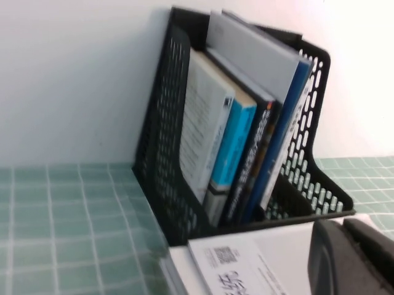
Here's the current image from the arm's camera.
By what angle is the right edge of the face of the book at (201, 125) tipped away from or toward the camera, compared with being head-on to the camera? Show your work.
Normal (right, down, forward): x=-0.89, y=0.02, z=-0.45
Result: Toward by 63°
